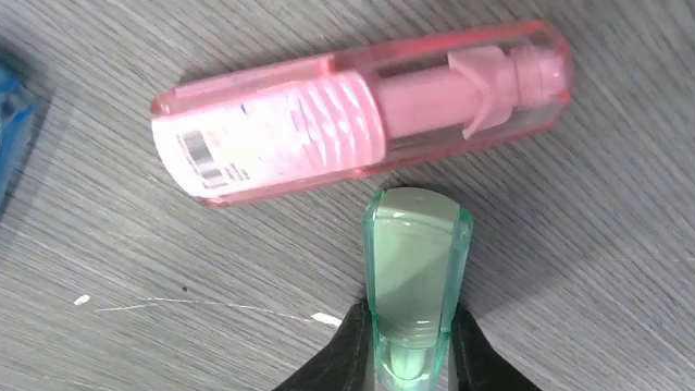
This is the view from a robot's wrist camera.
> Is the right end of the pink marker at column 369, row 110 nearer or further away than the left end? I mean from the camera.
nearer
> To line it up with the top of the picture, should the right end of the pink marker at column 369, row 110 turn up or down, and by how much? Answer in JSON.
{"turn": "down", "degrees": 12}
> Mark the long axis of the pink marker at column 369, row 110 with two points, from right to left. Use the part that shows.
column 572, row 67 and column 160, row 156
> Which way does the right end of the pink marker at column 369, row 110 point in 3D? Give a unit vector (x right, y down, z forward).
[0.96, -0.20, -0.21]
